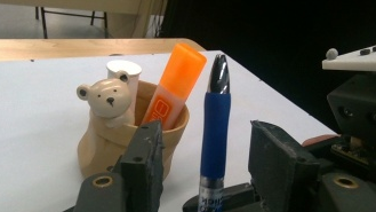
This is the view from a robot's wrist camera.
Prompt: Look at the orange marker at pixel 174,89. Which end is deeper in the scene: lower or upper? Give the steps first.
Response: Ends: upper 195,48; lower 154,129
Axis, lower to upper (right, down, forward): [0.45, -0.81, -0.37]
Result: lower

